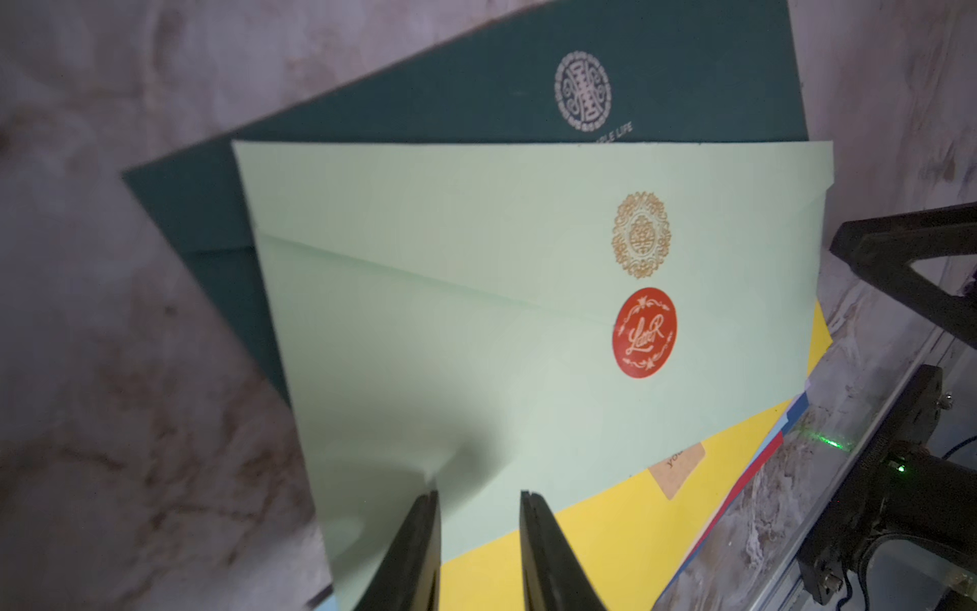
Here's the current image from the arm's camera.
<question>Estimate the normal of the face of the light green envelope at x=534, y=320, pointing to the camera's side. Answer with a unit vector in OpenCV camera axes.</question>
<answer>(0.43, 0.11, -0.90)</answer>
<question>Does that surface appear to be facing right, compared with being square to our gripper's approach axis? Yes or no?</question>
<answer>Yes</answer>
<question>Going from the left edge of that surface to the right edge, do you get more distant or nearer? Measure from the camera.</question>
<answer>More distant</answer>
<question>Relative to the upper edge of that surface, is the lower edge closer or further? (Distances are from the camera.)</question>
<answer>Further</answer>
